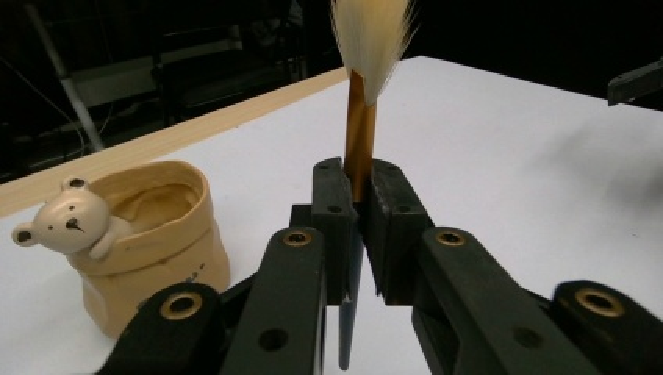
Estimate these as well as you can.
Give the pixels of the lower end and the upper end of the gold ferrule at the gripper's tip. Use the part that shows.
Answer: (357, 200) and (361, 71)
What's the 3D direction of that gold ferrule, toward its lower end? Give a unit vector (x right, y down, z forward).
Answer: (0.01, 0.91, 0.42)
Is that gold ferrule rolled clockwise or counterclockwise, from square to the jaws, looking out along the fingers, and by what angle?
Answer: 0 deg.
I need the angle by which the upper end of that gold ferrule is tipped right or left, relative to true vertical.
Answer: Left by 2 deg.
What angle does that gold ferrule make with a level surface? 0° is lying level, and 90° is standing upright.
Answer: 77 deg.
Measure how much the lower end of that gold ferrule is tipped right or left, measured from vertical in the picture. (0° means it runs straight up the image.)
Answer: Left by 2 deg.
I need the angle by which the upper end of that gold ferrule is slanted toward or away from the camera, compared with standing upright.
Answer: Away by 13 deg.
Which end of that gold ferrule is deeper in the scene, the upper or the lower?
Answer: Lower.
